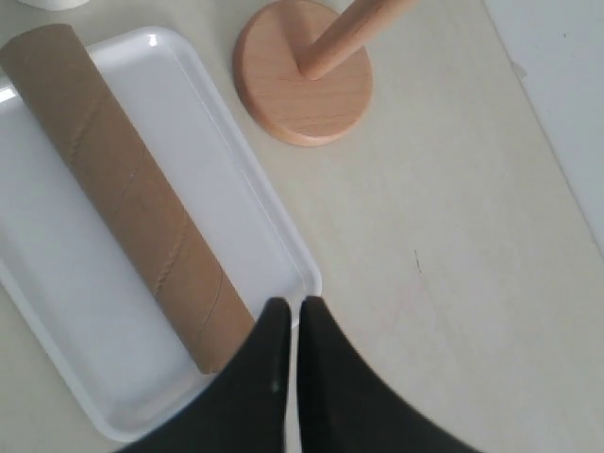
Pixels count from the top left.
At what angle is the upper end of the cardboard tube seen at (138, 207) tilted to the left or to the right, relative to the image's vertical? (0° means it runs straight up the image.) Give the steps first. Ends: upper (26, 33); lower (235, 358)
Result: To the left by 33°.
